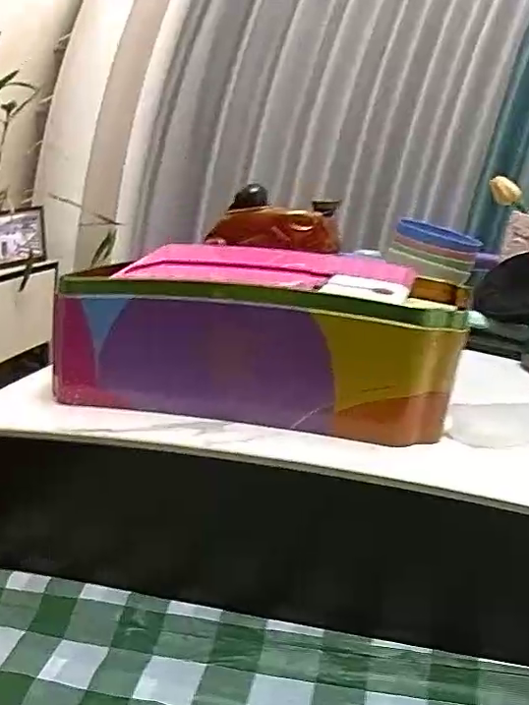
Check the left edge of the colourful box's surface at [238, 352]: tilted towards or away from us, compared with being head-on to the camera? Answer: Away from us
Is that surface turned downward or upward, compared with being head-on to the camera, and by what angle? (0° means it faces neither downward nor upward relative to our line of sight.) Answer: Downward by 11 deg
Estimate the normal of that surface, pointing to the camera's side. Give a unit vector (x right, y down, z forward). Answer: [-0.32, 0.17, -0.93]
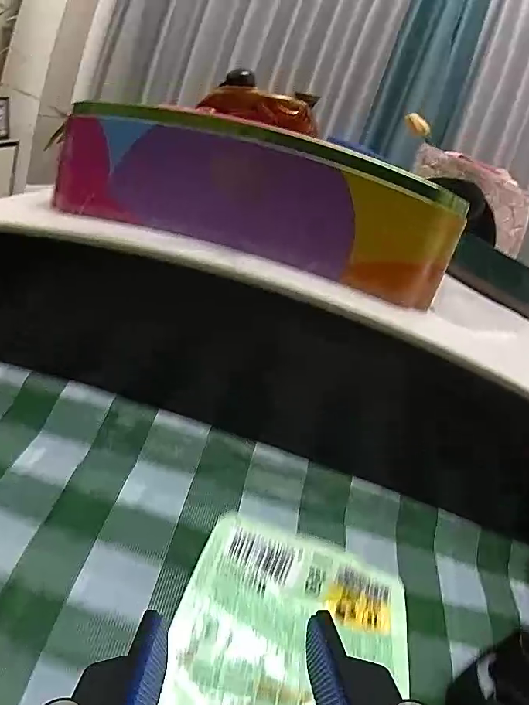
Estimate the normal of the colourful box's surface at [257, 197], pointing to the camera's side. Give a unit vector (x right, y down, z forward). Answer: [-0.16, 0.35, -0.92]
